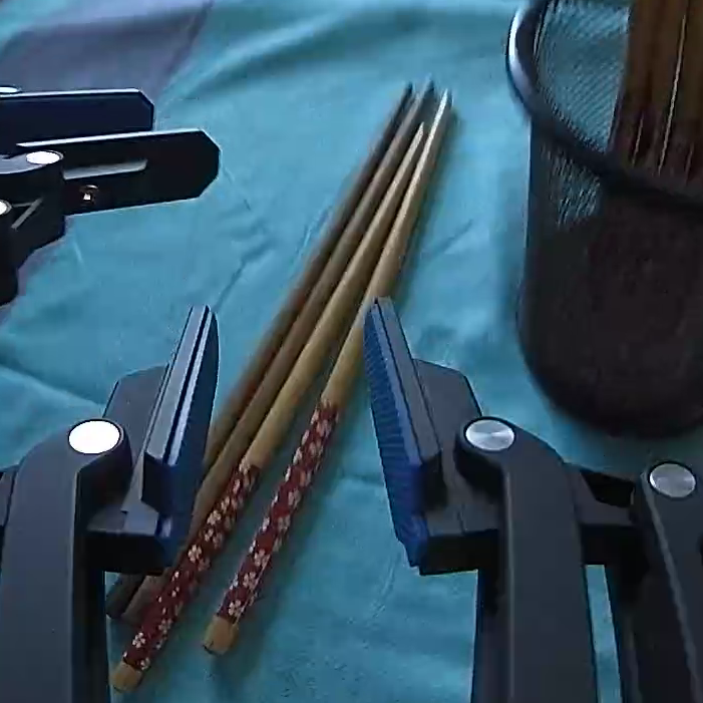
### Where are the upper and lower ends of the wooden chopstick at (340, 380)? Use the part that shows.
(451, 96) and (210, 651)

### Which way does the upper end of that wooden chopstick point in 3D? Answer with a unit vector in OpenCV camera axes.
(0.35, -0.84, 0.41)

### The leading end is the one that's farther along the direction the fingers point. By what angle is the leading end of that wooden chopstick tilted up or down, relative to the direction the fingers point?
Up by 34°.

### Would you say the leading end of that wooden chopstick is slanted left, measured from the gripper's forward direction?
Nope.

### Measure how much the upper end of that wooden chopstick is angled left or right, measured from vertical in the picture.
Right by 23°.

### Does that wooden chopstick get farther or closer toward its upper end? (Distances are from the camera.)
Farther.

